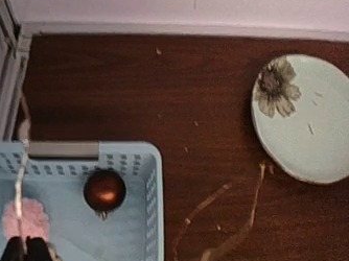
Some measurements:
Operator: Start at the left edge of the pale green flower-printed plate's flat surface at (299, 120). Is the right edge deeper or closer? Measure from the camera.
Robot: deeper
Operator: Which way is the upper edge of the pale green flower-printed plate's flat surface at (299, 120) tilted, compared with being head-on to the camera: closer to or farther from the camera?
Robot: farther
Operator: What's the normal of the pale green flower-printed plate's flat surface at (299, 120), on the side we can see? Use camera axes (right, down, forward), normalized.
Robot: (0.15, -0.42, -0.89)
